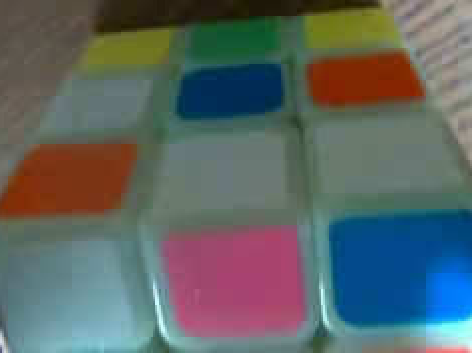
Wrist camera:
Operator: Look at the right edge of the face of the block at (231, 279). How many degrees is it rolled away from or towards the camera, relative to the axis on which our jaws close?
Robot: Towards the camera by 1 degree
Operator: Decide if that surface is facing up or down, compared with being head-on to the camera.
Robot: Down
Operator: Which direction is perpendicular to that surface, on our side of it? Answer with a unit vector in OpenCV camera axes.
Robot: [-0.02, 0.52, -0.85]
